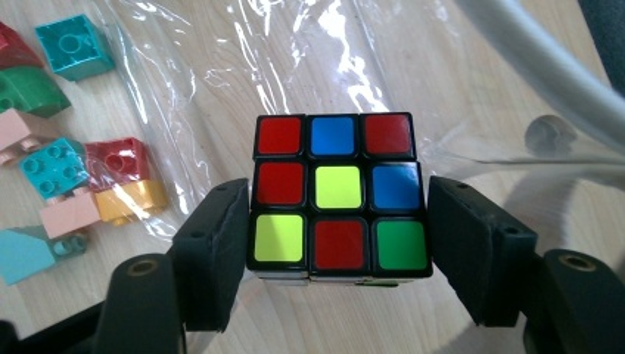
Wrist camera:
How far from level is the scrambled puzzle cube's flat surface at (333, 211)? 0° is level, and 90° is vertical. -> 26 degrees
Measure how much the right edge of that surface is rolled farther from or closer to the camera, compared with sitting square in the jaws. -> closer by 3 degrees
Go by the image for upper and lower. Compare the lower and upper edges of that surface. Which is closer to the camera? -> lower
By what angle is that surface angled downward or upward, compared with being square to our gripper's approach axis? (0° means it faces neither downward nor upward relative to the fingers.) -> up by 44 degrees
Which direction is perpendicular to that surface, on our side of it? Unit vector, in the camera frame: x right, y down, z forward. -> [-0.05, -0.43, -0.90]
